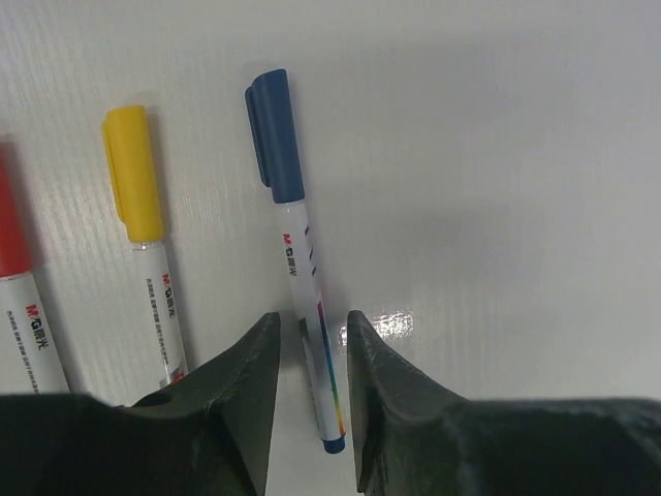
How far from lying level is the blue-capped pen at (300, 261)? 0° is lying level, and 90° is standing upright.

1°

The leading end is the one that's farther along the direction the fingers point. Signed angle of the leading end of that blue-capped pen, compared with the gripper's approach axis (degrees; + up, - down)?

57

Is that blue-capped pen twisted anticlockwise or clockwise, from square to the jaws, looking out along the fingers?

anticlockwise

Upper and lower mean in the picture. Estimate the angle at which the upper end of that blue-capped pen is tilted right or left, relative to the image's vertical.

12° left

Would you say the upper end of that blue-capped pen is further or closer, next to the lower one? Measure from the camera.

closer

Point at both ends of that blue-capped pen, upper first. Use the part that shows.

(261, 72) and (339, 452)

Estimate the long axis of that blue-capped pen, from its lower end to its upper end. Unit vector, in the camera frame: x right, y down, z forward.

(-0.18, -0.96, -0.23)

